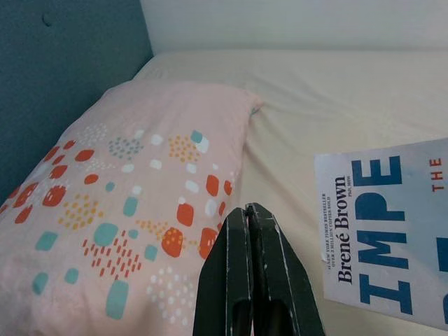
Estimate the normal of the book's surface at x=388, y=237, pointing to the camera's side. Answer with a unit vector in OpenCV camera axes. [-0.72, -0.03, -0.69]
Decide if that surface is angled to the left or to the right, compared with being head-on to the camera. to the left
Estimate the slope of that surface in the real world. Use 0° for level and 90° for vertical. 56°
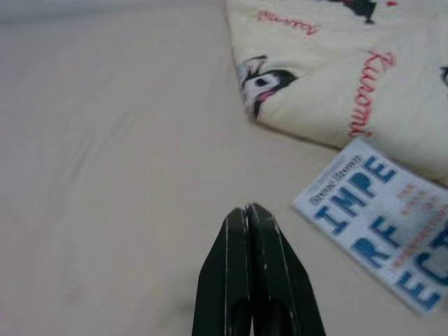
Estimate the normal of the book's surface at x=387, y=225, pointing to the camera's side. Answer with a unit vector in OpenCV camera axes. [-0.22, -0.43, -0.87]
